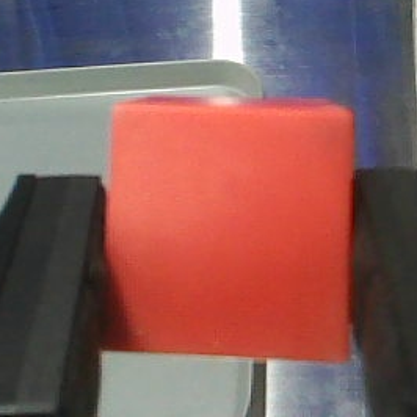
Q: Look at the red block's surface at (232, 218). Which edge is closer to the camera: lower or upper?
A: upper
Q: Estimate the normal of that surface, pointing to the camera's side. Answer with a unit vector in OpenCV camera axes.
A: (-0.01, 0.34, -0.94)
